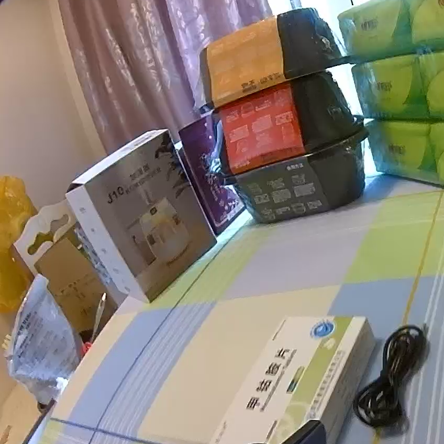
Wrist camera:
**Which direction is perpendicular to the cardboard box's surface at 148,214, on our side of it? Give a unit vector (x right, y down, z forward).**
[0.55, 0.02, -0.84]

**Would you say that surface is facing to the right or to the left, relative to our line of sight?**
right

